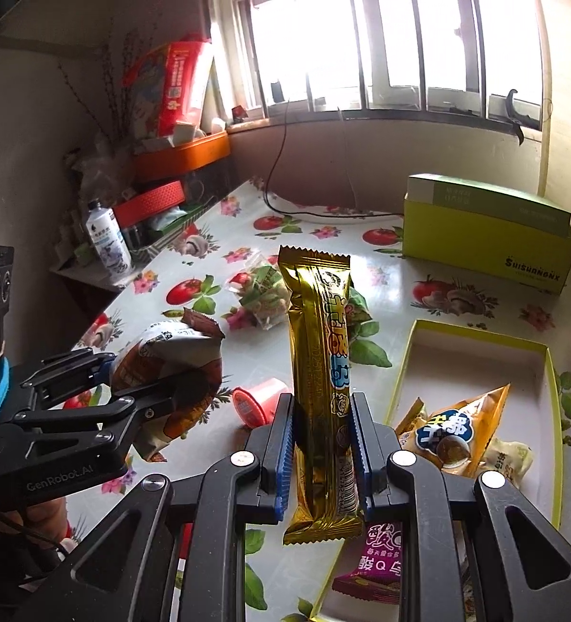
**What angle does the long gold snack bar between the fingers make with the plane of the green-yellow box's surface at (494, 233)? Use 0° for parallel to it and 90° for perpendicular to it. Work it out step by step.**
Ends: lower (327, 544); upper (315, 244)
Axis, upper to lower (right, down, forward): [0.00, 0.95, -0.32]
Other normal: [-0.53, 0.62, -0.58]
Result: 51°.

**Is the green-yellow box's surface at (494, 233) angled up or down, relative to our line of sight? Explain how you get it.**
Normal (right, down, forward): [-0.53, 0.62, -0.58]
Result: Down.

